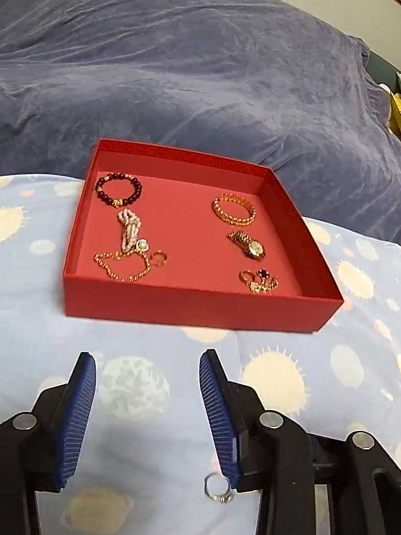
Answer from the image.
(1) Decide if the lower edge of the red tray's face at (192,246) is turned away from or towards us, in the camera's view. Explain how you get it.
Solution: Normal (right, down, forward): [0.28, -0.68, -0.68]
Result: Towards.
